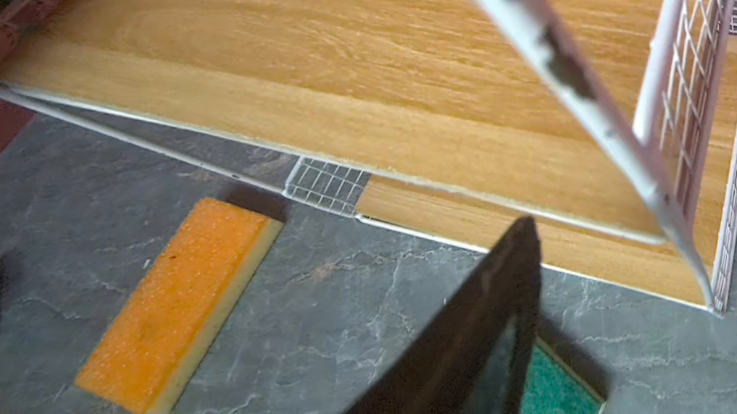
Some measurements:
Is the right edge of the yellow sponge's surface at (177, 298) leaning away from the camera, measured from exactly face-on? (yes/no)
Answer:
No.
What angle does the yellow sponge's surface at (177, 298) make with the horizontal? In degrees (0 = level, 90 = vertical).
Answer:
2°.
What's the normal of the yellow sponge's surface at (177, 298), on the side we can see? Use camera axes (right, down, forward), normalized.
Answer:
(-0.55, -0.24, -0.80)
